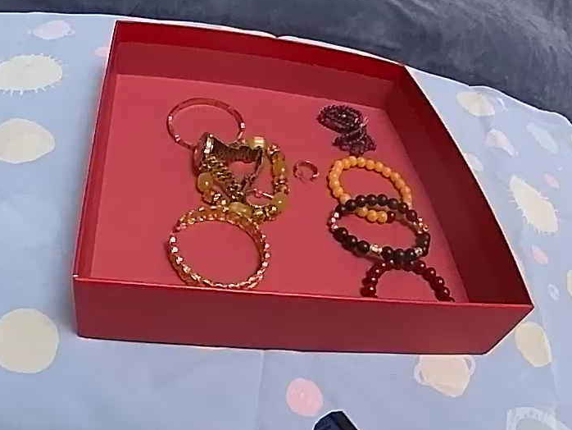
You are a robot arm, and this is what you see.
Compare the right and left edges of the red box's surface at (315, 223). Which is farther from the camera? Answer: The right edge.
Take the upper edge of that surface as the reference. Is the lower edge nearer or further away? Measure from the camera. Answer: Nearer.
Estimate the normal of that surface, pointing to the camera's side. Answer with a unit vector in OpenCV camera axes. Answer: [0.28, -0.68, -0.68]
